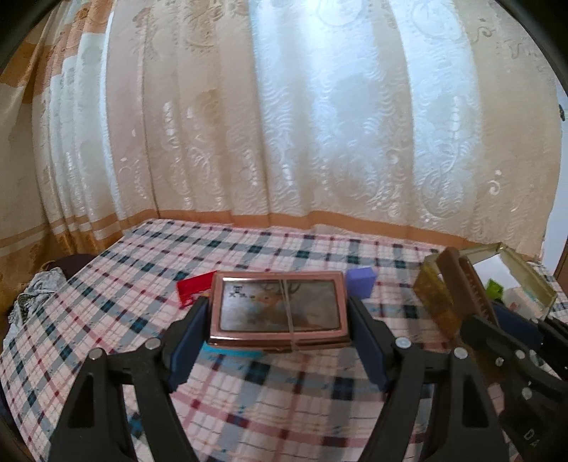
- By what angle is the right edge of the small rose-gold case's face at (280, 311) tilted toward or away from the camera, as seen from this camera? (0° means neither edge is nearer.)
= 1° away
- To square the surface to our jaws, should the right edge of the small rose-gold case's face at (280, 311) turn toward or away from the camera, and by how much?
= 0°
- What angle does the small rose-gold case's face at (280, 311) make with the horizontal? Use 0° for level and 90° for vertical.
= 25°
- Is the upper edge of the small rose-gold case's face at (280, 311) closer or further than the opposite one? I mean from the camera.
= further
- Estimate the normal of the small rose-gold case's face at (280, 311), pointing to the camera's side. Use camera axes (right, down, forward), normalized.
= [0.03, -0.62, -0.79]
